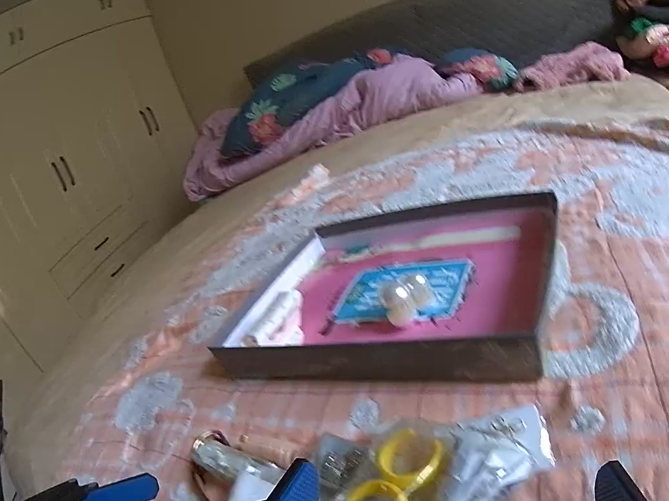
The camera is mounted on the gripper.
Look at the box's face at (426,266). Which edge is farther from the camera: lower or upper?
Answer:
Upper.
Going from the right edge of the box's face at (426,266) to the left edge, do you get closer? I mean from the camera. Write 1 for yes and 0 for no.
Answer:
0
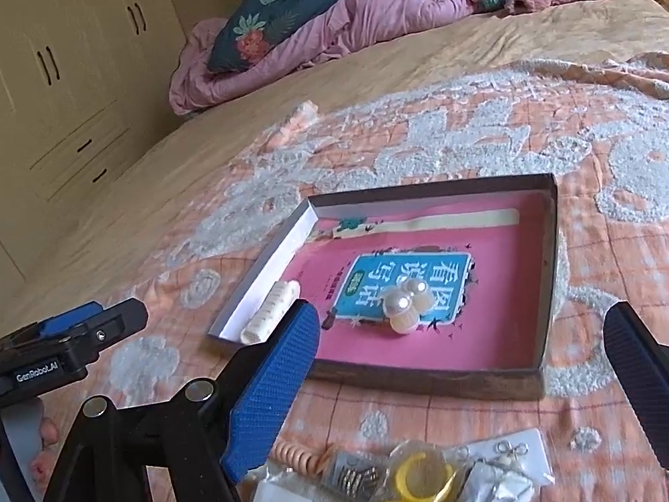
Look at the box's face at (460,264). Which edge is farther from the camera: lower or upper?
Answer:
Upper.
